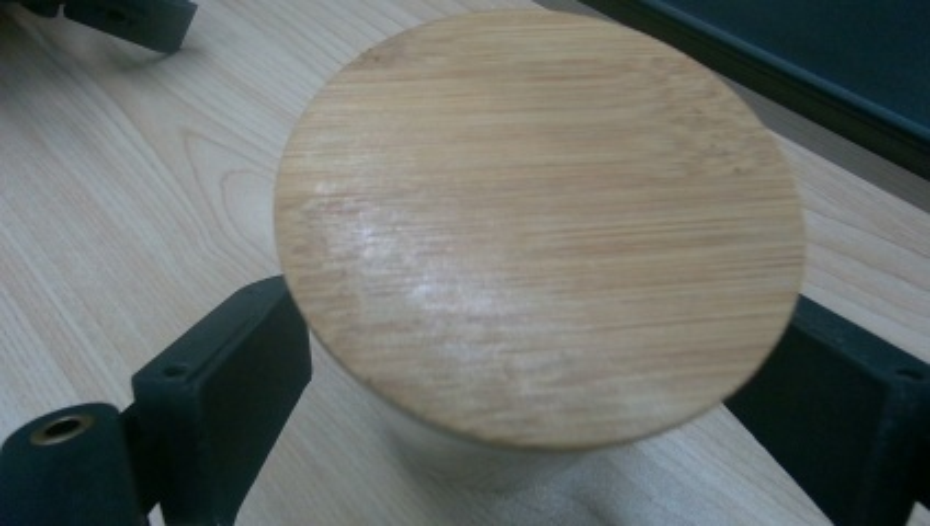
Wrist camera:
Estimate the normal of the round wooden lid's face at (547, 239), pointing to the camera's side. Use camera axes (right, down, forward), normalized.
(0.01, -0.44, -0.90)
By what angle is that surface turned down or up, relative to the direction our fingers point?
44 degrees up
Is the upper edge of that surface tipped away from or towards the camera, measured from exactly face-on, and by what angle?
29 degrees away from the camera
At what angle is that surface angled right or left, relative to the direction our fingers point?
0 degrees
